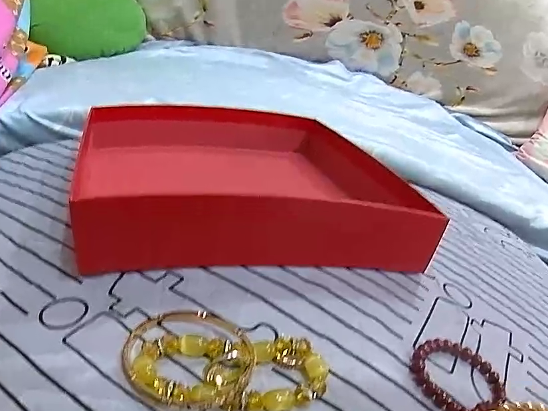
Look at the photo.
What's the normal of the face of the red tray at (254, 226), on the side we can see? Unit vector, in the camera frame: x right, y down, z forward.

(0.30, 0.48, -0.82)

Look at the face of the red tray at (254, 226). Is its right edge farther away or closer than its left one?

farther away

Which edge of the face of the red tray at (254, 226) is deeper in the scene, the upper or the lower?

lower

